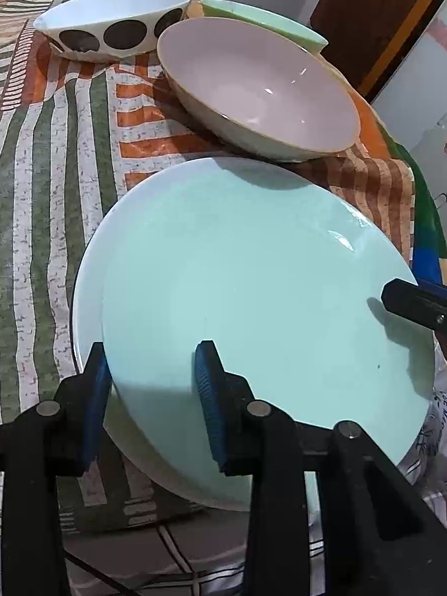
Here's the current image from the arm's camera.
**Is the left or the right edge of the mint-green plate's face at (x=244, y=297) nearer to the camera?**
left

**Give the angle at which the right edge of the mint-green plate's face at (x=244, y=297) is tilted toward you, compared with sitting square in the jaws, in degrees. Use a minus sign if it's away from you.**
-7

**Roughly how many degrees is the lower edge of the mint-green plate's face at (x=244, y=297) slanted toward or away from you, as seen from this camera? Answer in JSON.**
{"direction": "toward", "degrees": 22}

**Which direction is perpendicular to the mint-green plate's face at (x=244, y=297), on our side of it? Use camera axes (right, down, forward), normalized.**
x=0.34, y=-0.34, z=-0.88

